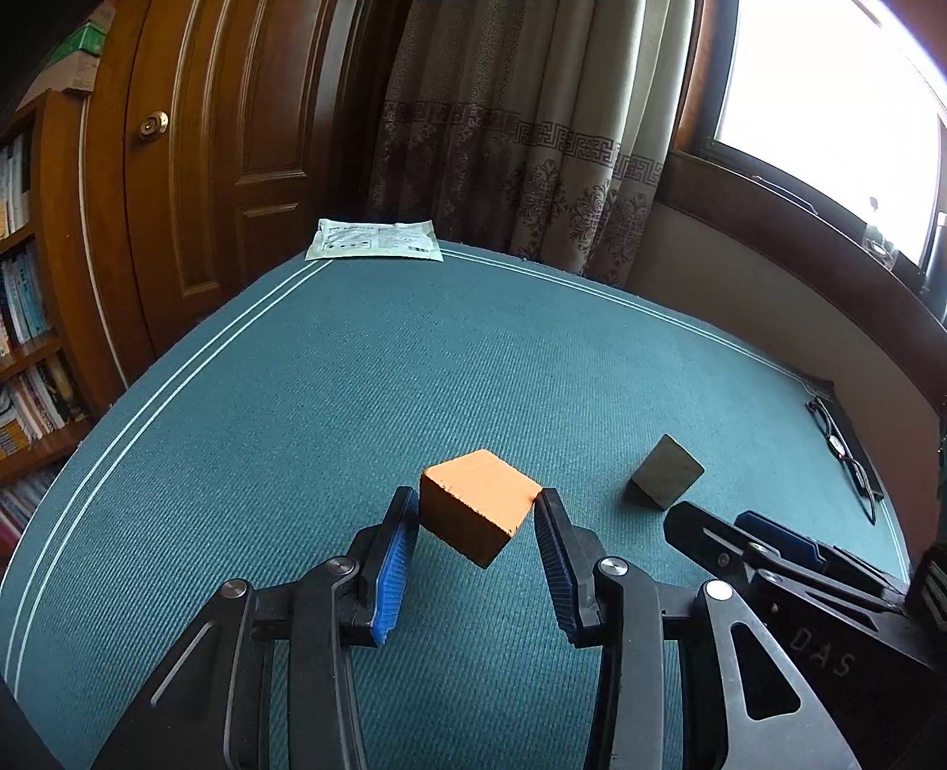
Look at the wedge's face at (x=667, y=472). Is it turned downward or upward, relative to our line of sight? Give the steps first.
Normal (right, down, forward): (-0.76, 0.31, -0.57)
Result: Downward.
